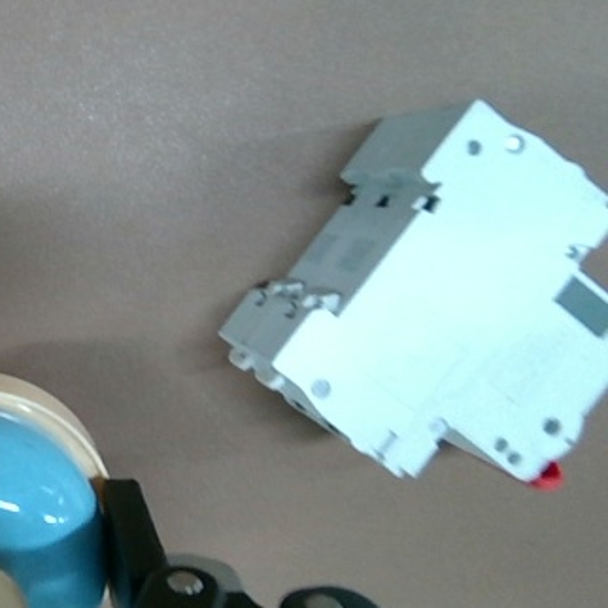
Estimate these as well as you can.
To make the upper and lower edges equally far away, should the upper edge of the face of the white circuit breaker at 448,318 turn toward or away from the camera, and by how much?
Turn it away from the camera by 12°
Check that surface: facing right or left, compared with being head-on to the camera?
Right
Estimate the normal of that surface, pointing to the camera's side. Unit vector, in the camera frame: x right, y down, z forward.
(0.43, 0.15, -0.89)
